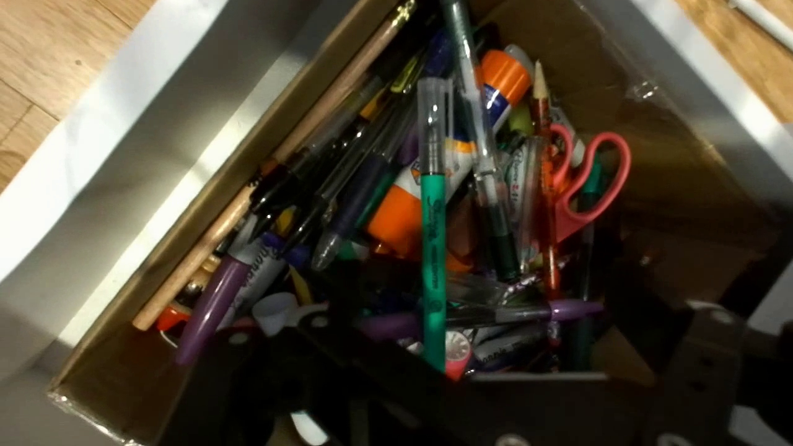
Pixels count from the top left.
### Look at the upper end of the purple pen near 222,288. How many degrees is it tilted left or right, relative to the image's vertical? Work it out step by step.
Ends: upper 259,218; lower 180,364
Result: 28 deg right.

